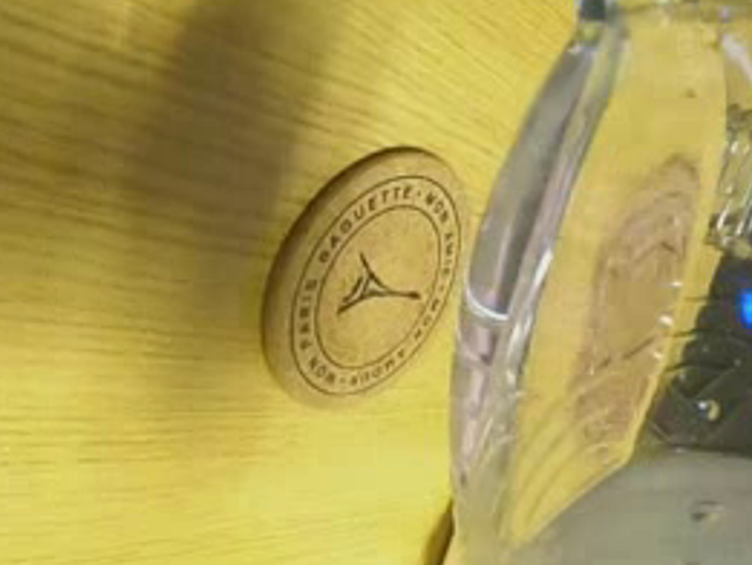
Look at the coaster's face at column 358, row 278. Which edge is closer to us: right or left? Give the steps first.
Normal (right, down, forward): x=0.73, y=0.29, z=-0.62
Result: Left
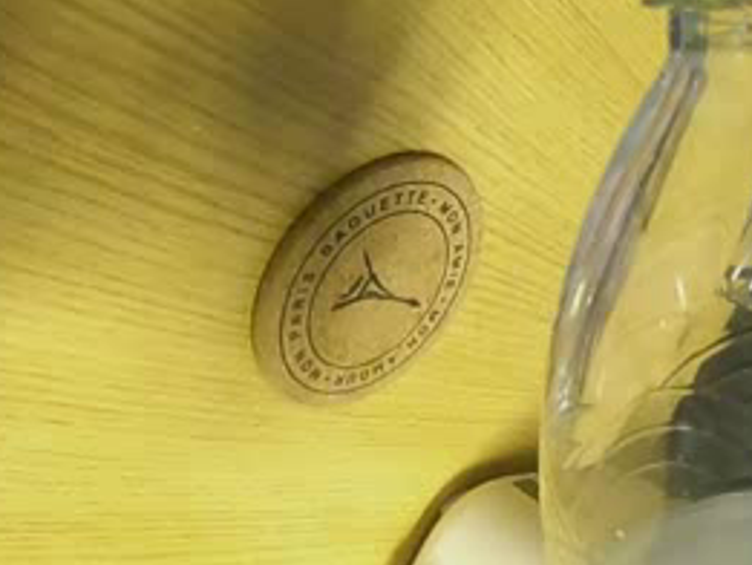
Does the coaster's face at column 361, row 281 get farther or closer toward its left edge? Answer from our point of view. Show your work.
Normal (right, down, forward): x=0.65, y=0.42, z=-0.63
Result: Closer
